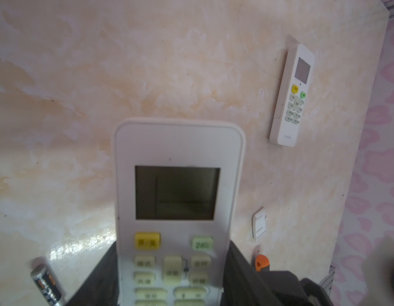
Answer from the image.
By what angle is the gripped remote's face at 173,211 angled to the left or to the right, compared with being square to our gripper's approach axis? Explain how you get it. Normal (right, down, forward): [0.20, 0.28, -0.94]
Fingers: [-0.14, -0.45, 0.88]
Result: 3 deg right
